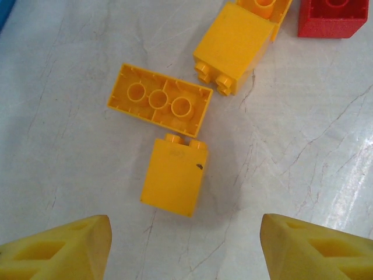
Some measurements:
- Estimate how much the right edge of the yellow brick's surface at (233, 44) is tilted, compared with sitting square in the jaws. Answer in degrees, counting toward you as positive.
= 9
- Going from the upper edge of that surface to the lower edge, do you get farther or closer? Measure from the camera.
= Closer.
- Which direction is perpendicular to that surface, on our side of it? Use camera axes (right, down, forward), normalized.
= [-0.15, -0.07, -0.99]
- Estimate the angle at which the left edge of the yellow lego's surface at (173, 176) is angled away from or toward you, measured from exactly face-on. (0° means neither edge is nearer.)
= 13 degrees away from me.
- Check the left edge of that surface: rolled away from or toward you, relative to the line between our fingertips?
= Away from me.
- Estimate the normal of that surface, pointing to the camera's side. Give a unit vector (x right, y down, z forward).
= [-0.18, -0.09, -0.98]
